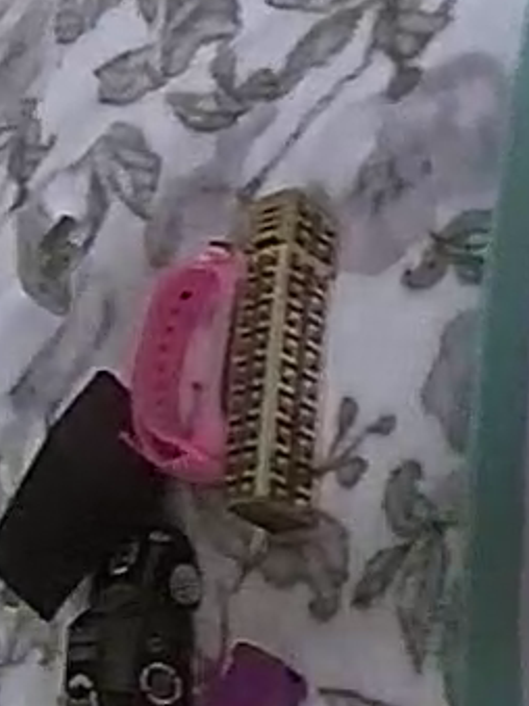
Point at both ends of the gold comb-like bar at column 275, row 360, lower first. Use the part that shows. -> column 266, row 531 and column 295, row 190
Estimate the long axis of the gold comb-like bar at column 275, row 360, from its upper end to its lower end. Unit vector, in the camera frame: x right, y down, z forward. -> [-0.10, 0.90, -0.42]
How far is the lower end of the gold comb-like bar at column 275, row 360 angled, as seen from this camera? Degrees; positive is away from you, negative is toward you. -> -25
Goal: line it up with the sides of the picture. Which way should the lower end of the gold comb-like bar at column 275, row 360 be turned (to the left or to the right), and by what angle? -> turn it right by 5°
